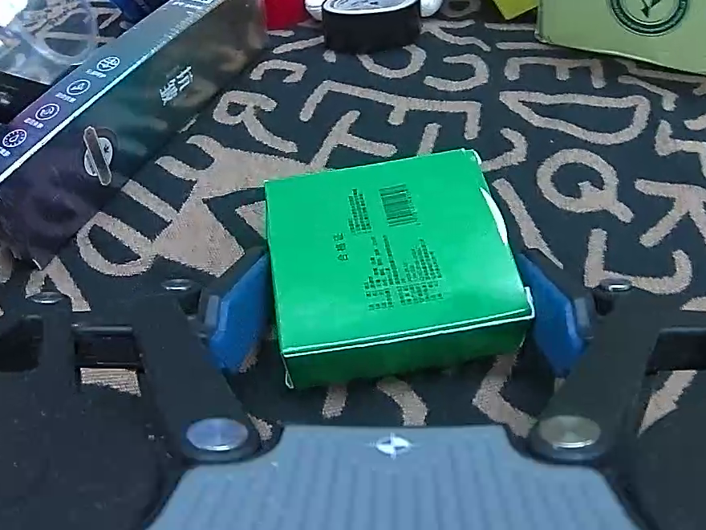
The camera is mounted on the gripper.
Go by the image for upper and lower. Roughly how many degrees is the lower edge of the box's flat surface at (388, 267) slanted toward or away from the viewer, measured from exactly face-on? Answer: 33 deg toward
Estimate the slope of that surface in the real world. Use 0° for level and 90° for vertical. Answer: 5 deg
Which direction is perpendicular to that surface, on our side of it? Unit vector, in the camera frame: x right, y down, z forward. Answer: (-0.10, -0.54, -0.83)
